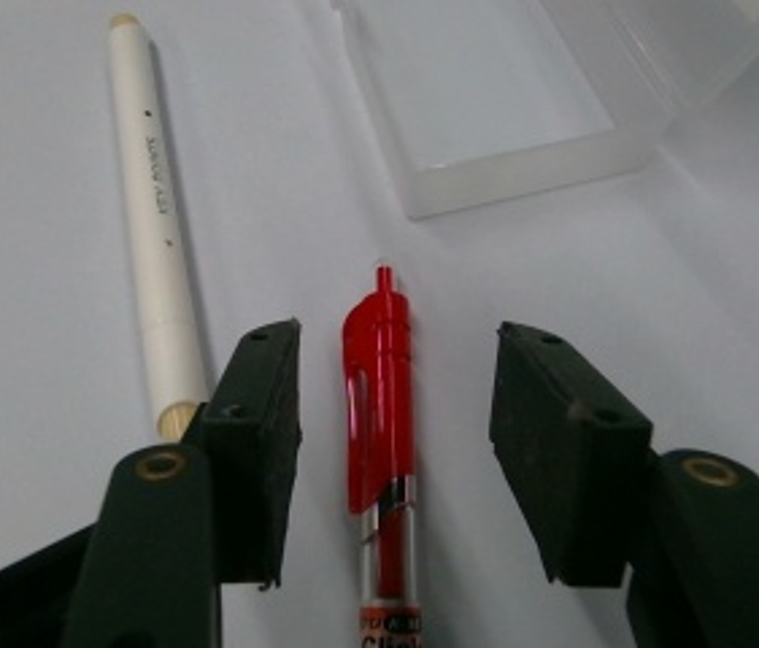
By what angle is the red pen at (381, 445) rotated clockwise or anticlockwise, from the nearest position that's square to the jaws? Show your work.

Ends: upper (371, 266); lower (391, 647)
Axis, lower to upper (right, down, forward): (-0.05, -0.90, 0.43)
Fingers: (-0.07, -0.31, 0.95)
Result: anticlockwise by 2 degrees

